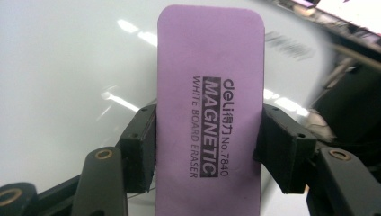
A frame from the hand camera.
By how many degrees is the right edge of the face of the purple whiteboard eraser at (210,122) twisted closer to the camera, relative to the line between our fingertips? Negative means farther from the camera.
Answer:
-4
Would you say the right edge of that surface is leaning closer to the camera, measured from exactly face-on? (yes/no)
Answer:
No.
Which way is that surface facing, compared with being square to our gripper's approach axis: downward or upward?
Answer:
Up.
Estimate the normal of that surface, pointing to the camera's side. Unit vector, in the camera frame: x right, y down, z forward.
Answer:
[0.07, 0.07, -0.99]
